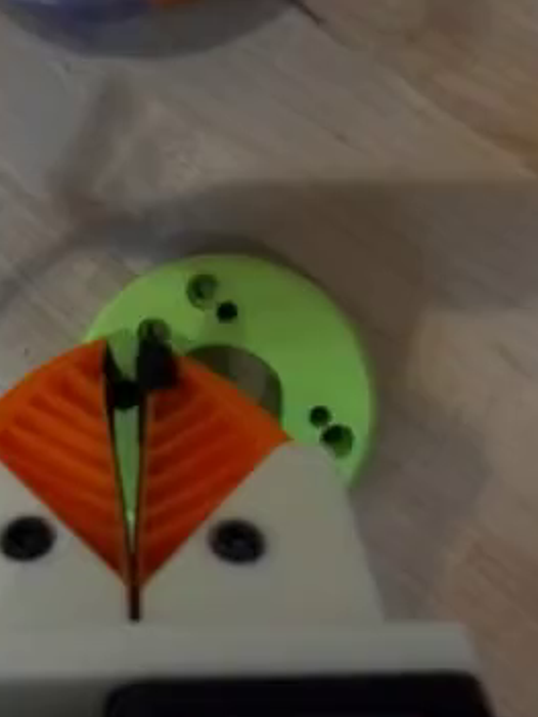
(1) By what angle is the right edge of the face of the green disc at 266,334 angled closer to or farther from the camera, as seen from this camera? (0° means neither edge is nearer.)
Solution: farther by 3 degrees
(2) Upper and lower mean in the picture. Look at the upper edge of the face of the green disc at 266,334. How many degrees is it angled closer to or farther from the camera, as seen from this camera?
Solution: closer by 4 degrees
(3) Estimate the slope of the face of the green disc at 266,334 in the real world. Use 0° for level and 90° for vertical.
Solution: 3 degrees
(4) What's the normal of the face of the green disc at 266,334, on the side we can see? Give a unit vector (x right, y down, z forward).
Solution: (0.05, 0.10, -0.99)
